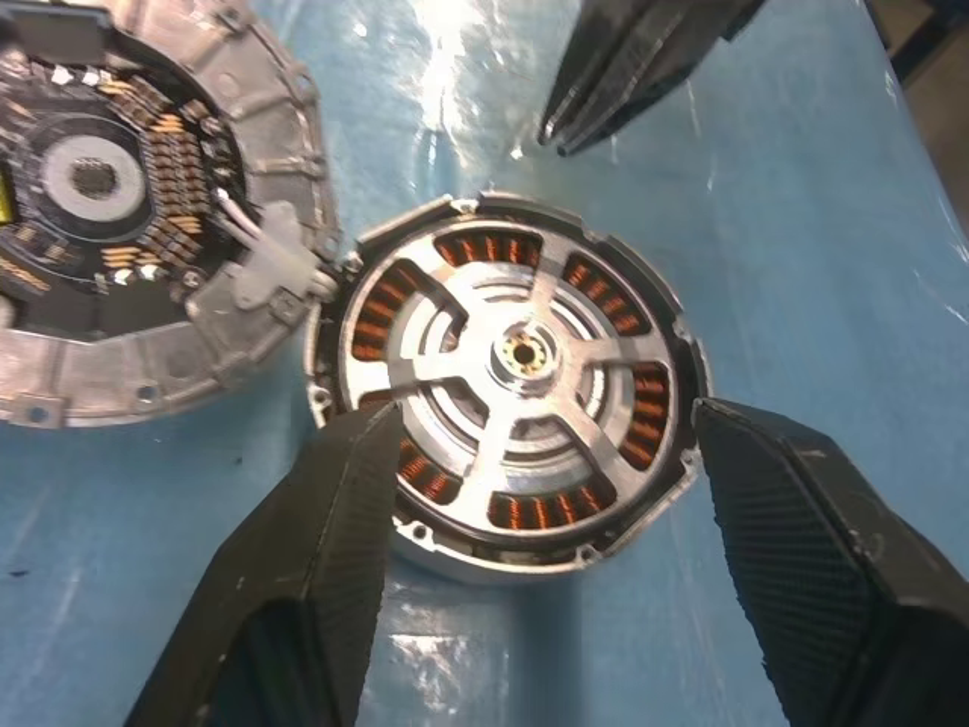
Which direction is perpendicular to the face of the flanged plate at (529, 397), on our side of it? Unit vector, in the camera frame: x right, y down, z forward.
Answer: (0.23, -0.42, -0.88)
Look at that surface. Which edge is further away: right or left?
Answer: Right
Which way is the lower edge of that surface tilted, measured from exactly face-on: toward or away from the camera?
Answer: Toward
